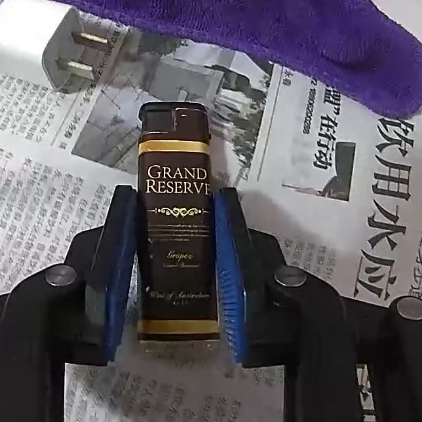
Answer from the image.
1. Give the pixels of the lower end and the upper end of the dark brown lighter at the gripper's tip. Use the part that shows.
177,340 and 177,102
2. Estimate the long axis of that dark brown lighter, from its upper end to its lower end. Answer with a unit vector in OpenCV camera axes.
x=0.03, y=0.97, z=-0.23
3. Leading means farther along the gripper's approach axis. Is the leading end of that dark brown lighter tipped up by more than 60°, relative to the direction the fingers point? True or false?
false
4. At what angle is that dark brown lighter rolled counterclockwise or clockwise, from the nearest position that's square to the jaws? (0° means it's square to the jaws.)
0°
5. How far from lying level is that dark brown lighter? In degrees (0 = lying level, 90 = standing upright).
1°
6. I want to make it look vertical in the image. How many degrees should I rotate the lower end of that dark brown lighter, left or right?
0°
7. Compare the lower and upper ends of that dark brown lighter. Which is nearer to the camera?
the lower end
